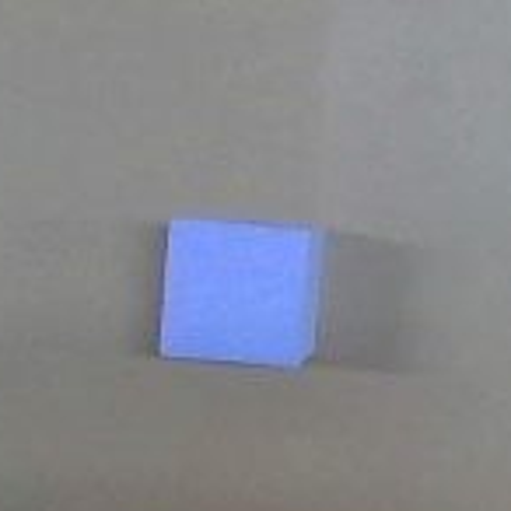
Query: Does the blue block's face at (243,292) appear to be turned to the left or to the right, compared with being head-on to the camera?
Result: to the left
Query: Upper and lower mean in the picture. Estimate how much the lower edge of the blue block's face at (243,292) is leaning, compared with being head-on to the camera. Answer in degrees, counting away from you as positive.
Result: 4
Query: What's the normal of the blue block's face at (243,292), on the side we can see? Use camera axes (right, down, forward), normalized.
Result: (-0.19, 0.04, -0.98)
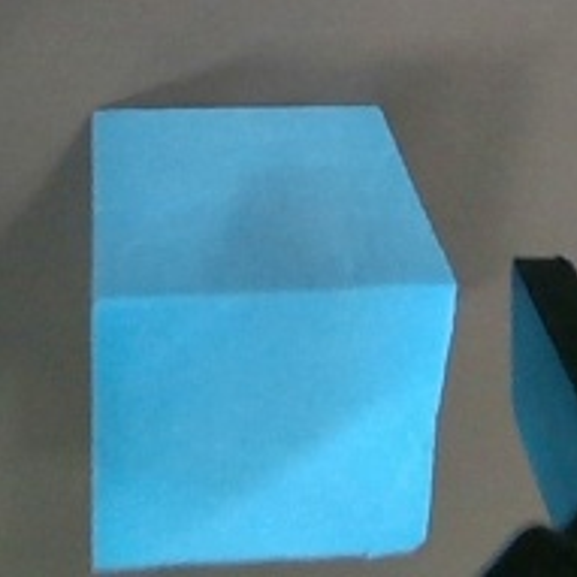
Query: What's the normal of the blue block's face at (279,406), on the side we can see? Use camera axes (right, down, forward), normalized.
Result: (0.14, 0.57, -0.81)
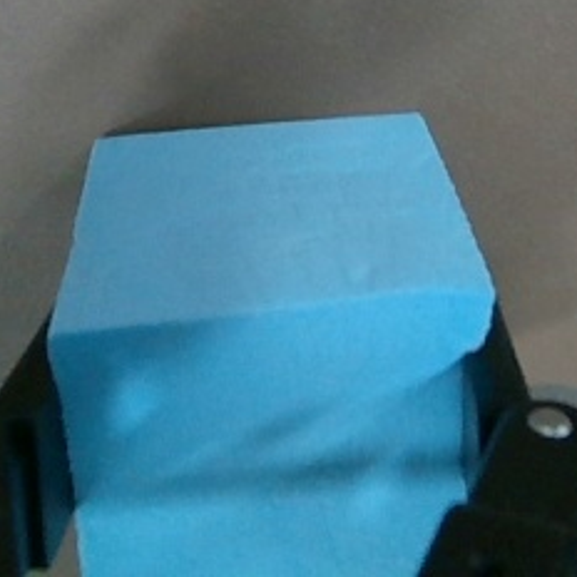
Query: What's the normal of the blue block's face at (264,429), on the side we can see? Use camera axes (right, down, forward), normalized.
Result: (0.07, 0.42, -0.90)
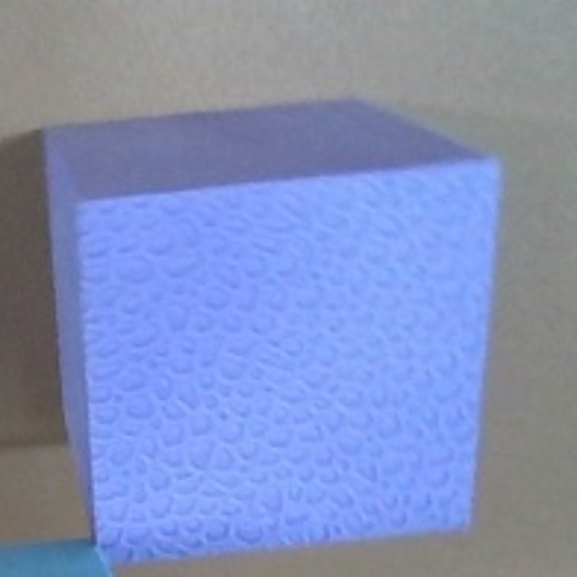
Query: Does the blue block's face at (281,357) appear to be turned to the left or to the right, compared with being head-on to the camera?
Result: to the right
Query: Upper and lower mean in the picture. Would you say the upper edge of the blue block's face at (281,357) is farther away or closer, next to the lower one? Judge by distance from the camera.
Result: closer
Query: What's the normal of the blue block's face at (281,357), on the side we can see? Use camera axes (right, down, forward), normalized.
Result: (0.26, 0.28, -0.92)
